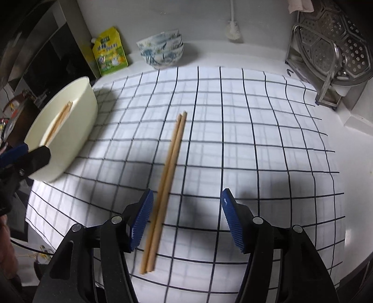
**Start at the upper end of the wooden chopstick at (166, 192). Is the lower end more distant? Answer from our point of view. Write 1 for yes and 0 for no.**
0

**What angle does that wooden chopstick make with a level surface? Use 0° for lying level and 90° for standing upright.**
0°

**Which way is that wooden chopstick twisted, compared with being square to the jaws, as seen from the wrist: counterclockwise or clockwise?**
clockwise

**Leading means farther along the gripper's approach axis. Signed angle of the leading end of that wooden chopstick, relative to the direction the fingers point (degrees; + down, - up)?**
-49

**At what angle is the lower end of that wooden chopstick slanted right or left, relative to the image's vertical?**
13° left

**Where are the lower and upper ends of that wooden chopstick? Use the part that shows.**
(150, 272) and (185, 111)

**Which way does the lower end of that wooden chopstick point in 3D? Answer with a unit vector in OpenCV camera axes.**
x=-0.17, y=0.86, z=-0.48

